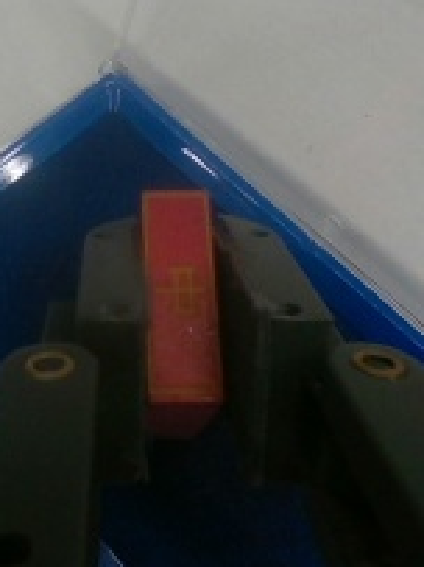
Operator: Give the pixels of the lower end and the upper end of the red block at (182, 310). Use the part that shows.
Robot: (191, 436) and (173, 189)
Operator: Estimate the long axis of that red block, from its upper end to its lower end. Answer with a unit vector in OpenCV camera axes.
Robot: [0.08, 0.90, -0.42]
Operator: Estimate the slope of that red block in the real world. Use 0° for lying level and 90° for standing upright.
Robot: 5°
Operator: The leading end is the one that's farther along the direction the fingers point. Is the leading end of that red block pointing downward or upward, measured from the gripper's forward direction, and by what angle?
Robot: 42° up
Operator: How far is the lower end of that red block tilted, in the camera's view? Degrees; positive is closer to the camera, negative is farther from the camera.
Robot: 24
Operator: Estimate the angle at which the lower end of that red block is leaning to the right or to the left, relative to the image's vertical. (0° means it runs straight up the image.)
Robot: 4° right
